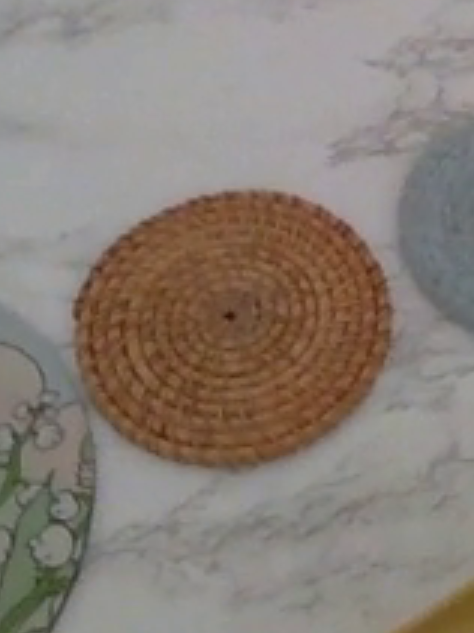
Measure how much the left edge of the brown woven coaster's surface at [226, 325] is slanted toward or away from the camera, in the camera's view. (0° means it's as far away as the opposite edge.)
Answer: 5° away.
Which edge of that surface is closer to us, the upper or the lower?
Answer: Lower.
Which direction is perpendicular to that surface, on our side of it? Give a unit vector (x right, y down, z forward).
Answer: (-0.07, -0.52, -0.85)
